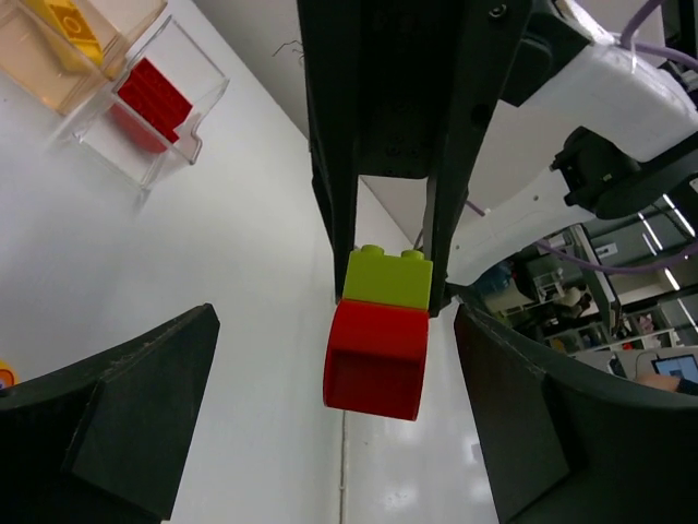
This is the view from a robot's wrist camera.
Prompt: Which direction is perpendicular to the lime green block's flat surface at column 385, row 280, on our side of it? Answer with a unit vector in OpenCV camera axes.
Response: (-0.01, -0.33, -0.94)

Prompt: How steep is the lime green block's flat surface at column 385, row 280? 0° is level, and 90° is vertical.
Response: 59 degrees

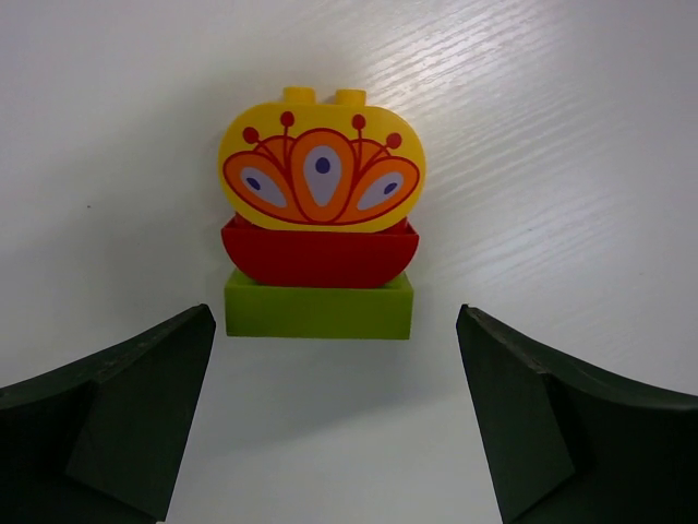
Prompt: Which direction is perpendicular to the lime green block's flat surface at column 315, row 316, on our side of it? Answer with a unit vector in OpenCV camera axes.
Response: (0.02, 0.32, -0.95)

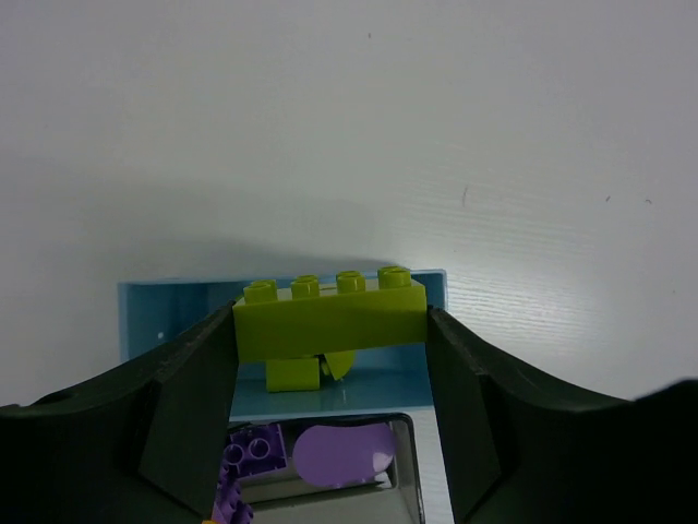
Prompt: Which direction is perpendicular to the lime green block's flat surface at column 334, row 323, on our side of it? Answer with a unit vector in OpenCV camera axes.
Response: (0.05, 0.15, -0.99)

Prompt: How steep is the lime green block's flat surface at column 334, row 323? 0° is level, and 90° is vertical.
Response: 9 degrees

